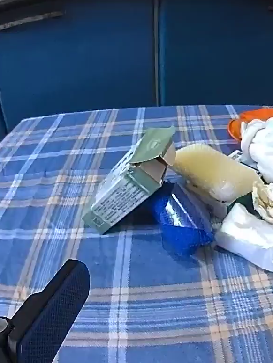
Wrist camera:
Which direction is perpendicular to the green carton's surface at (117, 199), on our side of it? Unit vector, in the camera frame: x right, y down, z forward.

x=-0.30, y=0.53, z=-0.79

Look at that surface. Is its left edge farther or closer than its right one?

farther

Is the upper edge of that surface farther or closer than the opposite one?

closer

